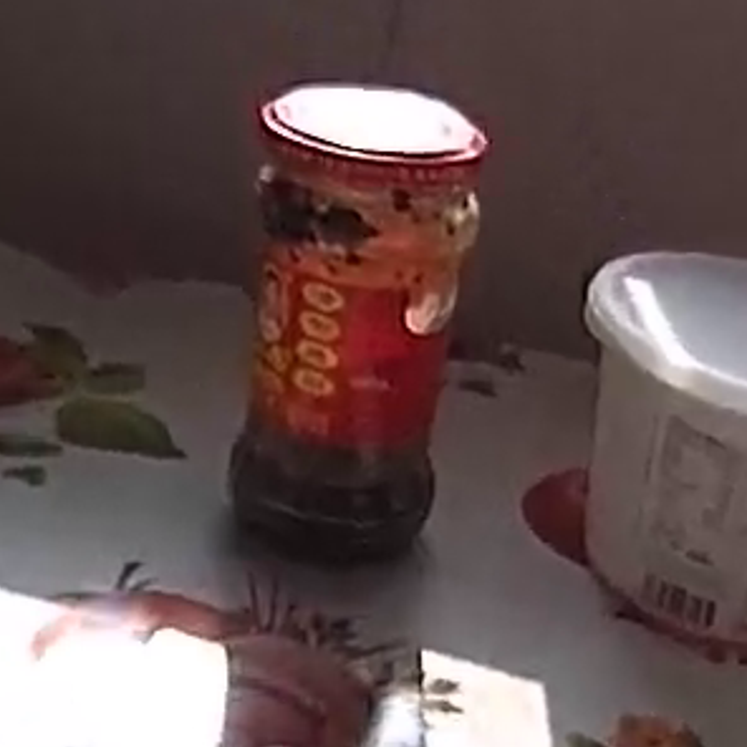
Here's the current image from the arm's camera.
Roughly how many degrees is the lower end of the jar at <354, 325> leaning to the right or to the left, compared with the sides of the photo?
left by 6 degrees
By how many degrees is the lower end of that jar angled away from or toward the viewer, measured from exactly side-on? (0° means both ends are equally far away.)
away by 25 degrees
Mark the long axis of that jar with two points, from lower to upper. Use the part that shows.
<324, 564> and <376, 86>
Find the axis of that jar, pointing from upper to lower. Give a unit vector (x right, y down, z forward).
[-0.12, 0.89, 0.43]
